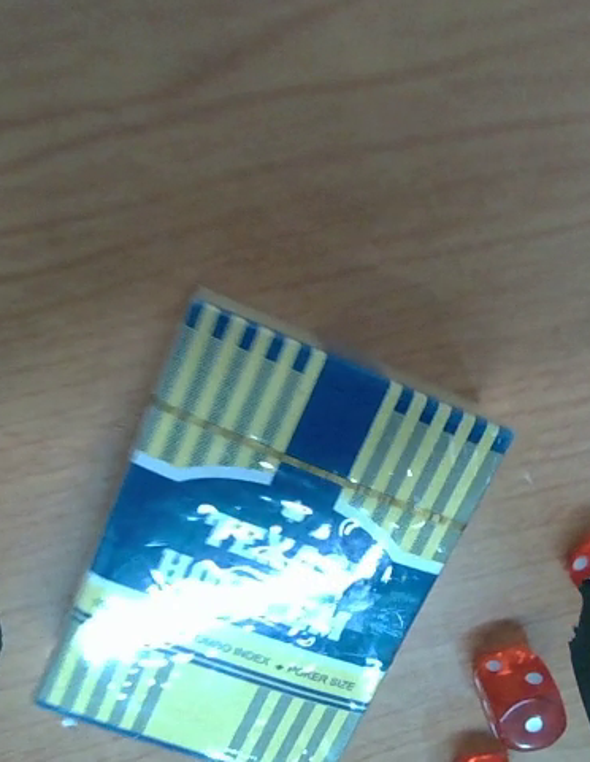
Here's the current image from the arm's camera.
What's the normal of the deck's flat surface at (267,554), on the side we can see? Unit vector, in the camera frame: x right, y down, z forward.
x=0.08, y=0.23, z=-0.97
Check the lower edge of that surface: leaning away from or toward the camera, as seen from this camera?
Away from the camera.
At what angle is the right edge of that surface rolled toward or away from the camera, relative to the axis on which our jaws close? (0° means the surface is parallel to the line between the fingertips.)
4 degrees away from the camera.
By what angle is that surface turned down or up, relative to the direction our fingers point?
12 degrees up.
